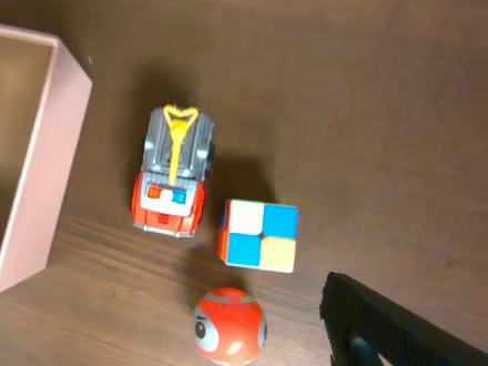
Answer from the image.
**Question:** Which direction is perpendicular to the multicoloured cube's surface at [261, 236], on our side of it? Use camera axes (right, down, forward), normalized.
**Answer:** x=0.21, y=-0.04, z=-0.98

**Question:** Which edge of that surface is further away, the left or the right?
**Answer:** The right edge.

